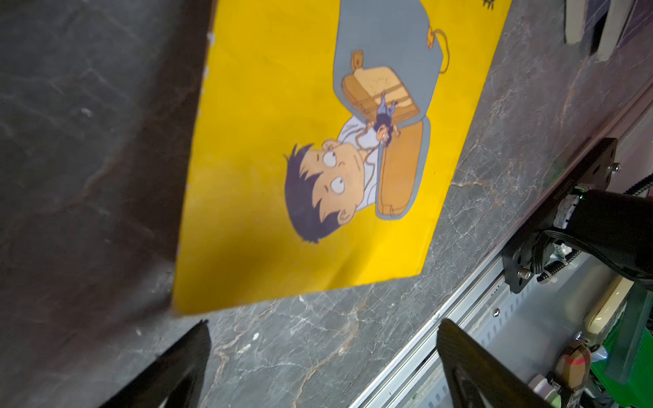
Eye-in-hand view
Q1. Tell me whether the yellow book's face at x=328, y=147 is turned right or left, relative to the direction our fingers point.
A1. Right

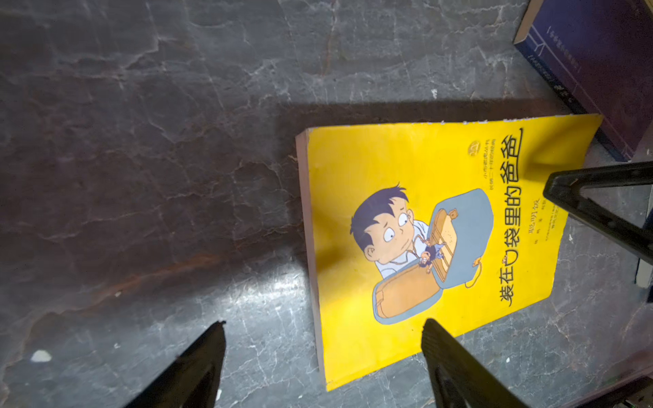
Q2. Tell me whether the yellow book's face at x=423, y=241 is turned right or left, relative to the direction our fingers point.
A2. Right

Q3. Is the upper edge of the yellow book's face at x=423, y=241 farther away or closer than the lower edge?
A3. Closer

